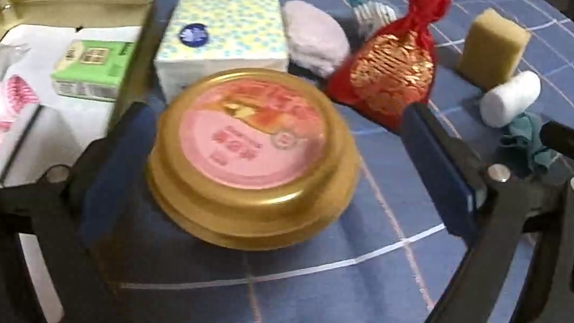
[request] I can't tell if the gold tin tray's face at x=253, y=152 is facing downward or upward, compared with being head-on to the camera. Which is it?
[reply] up
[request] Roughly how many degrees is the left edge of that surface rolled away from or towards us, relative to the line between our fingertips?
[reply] 3° towards
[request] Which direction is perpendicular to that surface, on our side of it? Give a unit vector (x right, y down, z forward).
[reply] x=0.09, y=-0.54, z=-0.84
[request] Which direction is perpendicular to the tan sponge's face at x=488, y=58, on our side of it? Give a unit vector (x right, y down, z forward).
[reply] x=-0.76, y=0.53, z=-0.38
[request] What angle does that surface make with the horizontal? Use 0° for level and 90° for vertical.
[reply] 87°
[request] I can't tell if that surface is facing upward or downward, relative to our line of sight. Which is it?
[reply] down
